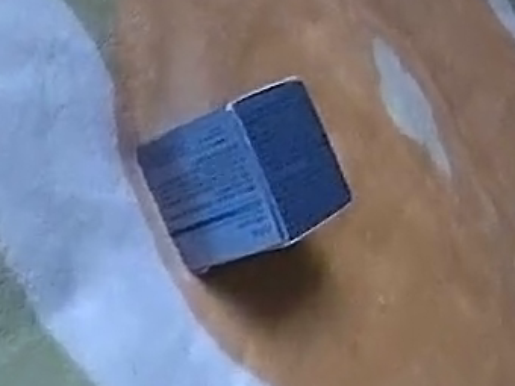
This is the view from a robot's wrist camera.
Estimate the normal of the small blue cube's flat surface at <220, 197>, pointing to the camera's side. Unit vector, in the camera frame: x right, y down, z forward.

x=-0.50, y=0.22, z=-0.84

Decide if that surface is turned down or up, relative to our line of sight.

down

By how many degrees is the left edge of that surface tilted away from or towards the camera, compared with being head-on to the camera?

33° away from the camera

